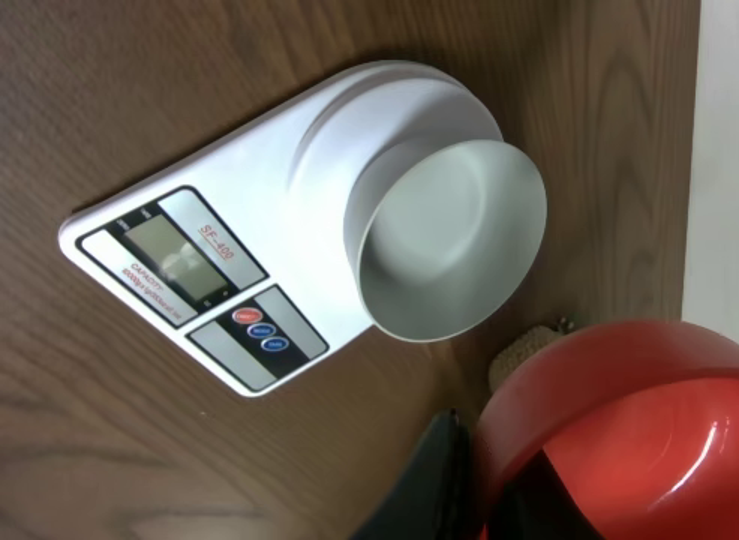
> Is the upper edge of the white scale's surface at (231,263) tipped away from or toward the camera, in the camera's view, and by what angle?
33° toward the camera.
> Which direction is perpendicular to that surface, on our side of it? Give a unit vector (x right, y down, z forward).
[0.31, 0.56, -0.77]
